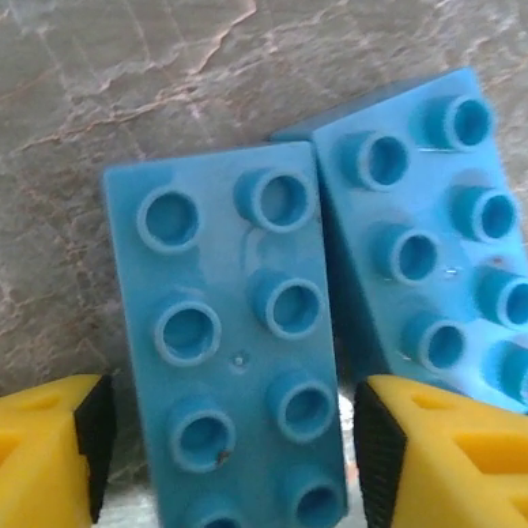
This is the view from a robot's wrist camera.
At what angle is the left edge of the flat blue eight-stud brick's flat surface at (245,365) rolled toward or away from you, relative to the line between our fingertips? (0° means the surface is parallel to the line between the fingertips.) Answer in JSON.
{"direction": "toward", "degrees": 18}
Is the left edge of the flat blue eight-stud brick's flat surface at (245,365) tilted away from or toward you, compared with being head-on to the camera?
toward
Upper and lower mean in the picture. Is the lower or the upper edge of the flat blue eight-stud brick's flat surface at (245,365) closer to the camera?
the upper edge
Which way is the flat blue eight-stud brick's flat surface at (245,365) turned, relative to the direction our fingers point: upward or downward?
up
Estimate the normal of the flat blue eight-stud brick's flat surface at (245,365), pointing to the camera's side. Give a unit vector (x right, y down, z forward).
[0.35, 0.19, -0.92]
